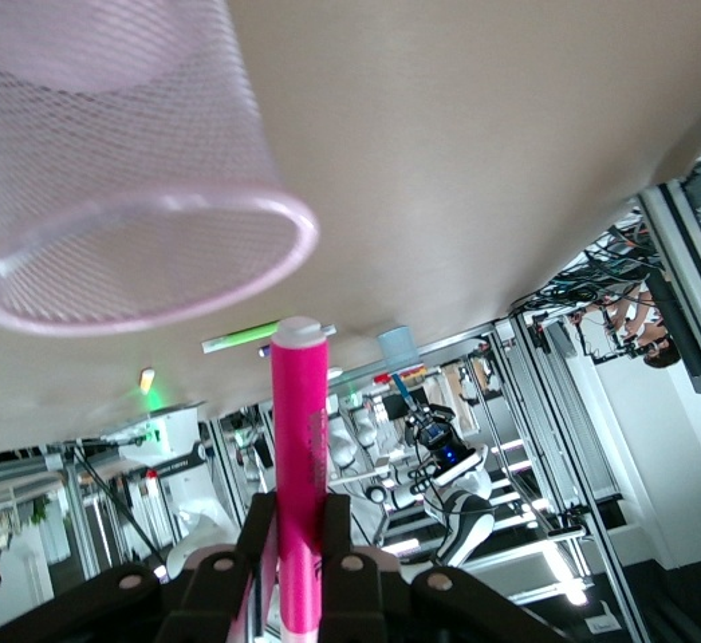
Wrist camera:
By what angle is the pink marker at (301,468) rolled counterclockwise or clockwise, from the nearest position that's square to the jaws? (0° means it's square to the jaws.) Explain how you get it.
Ends: lower (299,642); upper (302,318)
Axis, upper to lower (right, down, forward): [-0.03, 0.96, 0.26]
Fingers: [-0.03, -0.08, 1.00]
Result: 3 deg CW.
